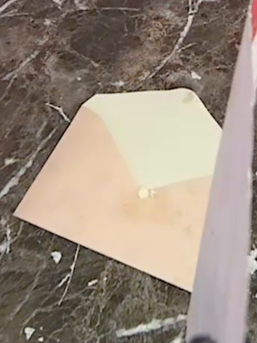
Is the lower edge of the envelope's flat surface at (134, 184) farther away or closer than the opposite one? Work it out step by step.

Normal (right, down, forward): [0.08, -0.58, -0.81]
Result: Closer

